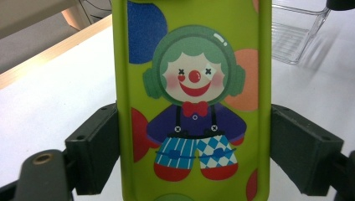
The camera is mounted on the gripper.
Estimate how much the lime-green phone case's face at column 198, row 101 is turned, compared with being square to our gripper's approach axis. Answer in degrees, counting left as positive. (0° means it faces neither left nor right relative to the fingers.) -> -1
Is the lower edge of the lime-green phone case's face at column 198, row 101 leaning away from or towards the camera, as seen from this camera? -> Away from the camera
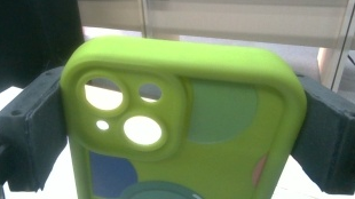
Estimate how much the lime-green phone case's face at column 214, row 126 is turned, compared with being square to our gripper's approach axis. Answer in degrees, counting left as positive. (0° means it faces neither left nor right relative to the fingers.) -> 7
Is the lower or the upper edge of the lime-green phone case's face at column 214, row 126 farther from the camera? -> The lower edge
